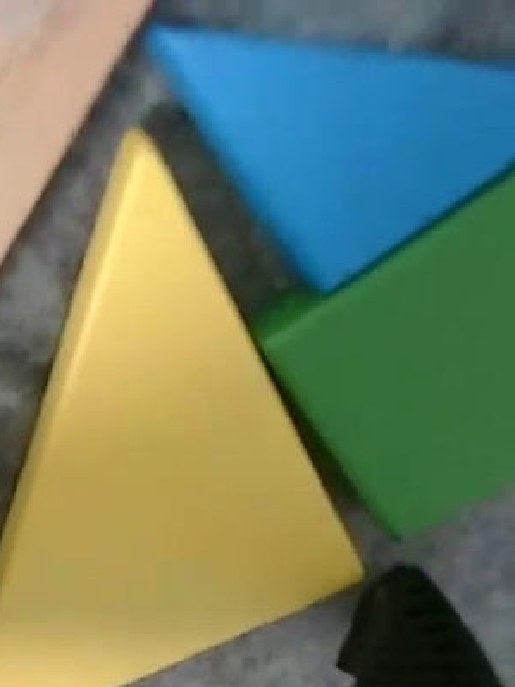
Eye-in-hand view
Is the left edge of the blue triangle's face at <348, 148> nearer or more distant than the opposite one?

nearer

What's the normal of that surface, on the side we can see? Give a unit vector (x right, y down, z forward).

(0.28, 0.33, -0.90)

